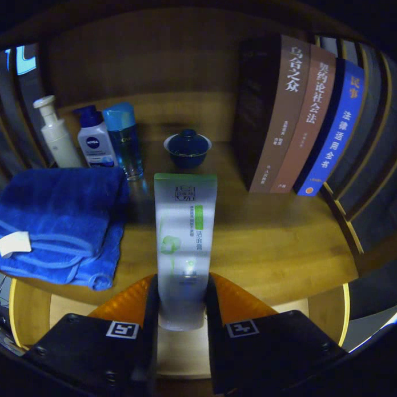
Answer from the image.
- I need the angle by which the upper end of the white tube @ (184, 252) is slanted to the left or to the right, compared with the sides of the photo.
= 4 degrees right
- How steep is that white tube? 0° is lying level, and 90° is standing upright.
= 40 degrees
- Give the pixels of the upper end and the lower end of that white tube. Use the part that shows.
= (190, 173) and (178, 330)
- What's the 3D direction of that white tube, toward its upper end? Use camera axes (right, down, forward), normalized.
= [0.06, -1.00, 0.00]
